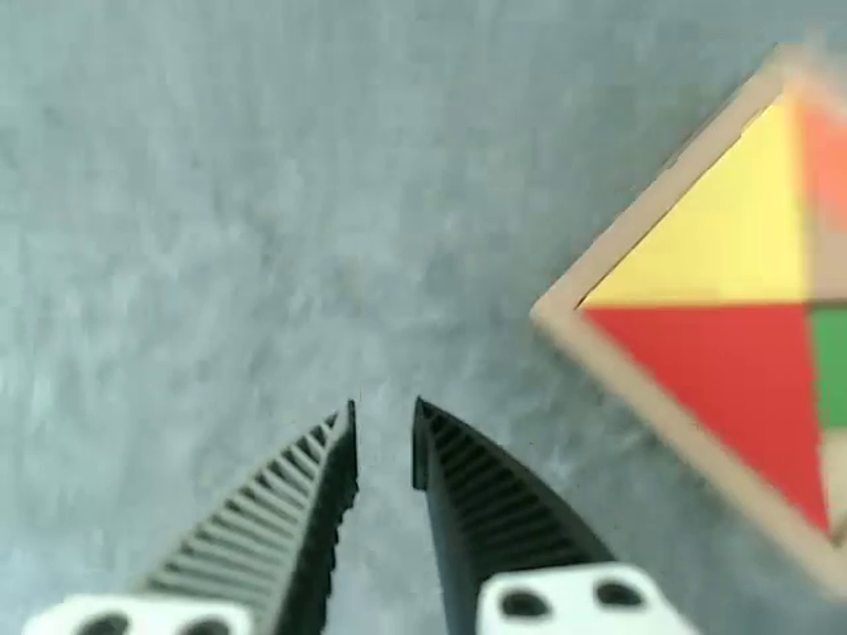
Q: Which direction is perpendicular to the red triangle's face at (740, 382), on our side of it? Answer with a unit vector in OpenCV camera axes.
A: [-0.09, -0.14, -0.99]
